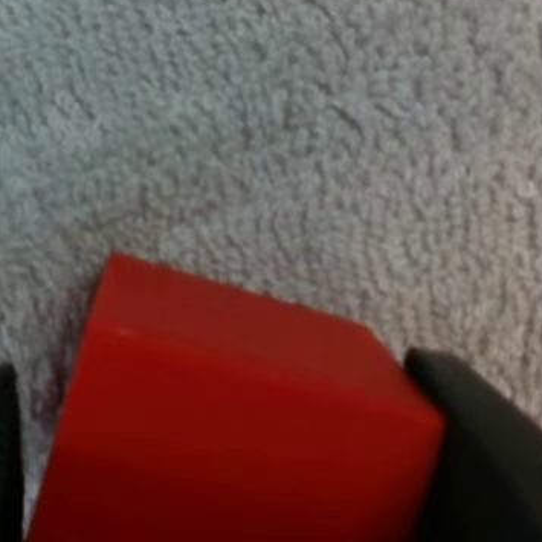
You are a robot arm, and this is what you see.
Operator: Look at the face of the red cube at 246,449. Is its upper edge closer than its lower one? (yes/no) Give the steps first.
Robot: Normal (right, down, forward): x=0.21, y=0.12, z=-0.97
Result: yes
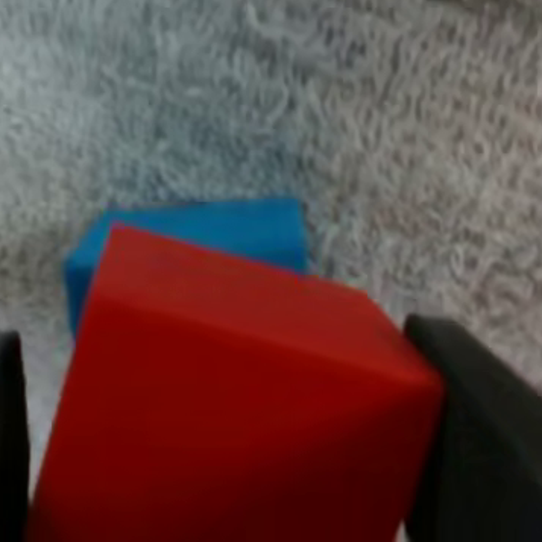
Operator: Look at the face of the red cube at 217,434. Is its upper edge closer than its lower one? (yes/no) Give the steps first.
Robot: Normal (right, down, forward): x=0.14, y=0.23, z=-0.96
Result: yes
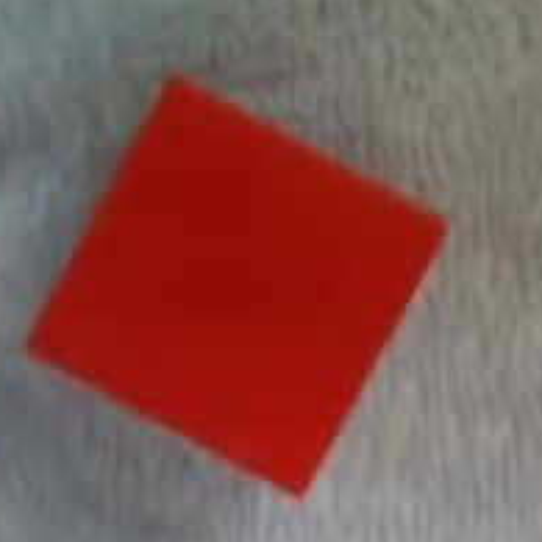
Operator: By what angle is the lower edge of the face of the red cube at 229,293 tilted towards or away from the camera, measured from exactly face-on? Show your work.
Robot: Normal (right, down, forward): x=0.02, y=0.01, z=-1.00
Result: 1 deg away
